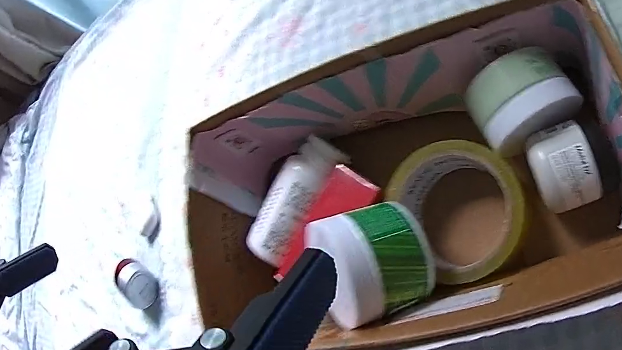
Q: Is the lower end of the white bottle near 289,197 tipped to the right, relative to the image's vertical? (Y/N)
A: N
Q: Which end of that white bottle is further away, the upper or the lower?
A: Lower.
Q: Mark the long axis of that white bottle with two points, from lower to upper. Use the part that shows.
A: 257,256 and 324,140
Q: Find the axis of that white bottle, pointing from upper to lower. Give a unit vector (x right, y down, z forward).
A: [-0.54, 0.84, 0.09]
